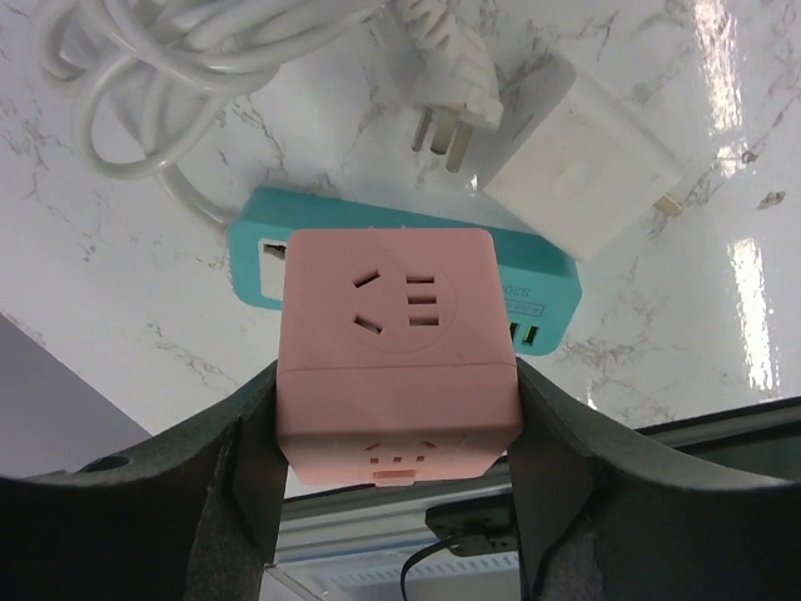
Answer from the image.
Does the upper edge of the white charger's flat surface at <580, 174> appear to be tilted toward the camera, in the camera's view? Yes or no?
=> Yes
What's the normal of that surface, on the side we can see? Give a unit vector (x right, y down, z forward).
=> [-0.12, 0.61, -0.78]
